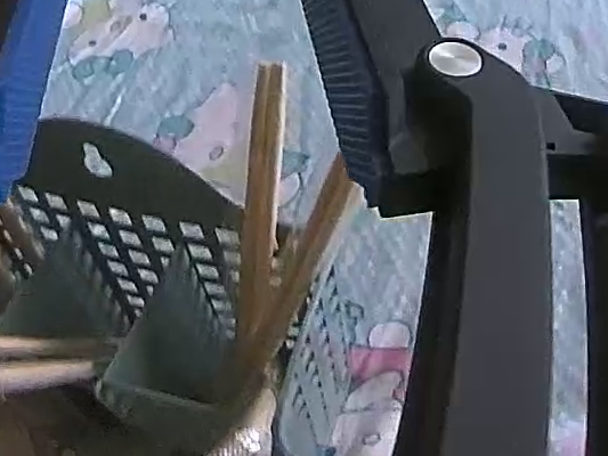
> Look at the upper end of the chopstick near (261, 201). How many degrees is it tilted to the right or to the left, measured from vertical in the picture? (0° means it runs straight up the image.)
5° right
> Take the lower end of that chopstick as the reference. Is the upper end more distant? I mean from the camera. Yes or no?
no
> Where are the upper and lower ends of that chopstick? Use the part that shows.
(271, 61) and (248, 337)
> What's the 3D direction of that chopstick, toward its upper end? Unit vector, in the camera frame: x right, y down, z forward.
(0.07, -0.86, -0.50)
